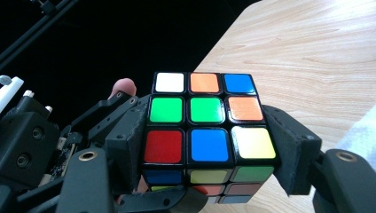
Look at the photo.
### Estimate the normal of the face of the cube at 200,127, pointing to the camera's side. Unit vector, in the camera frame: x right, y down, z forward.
[0.06, -0.63, -0.77]

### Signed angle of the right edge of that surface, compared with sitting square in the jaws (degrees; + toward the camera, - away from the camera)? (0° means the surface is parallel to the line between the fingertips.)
-3

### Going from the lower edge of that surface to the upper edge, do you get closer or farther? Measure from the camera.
Farther

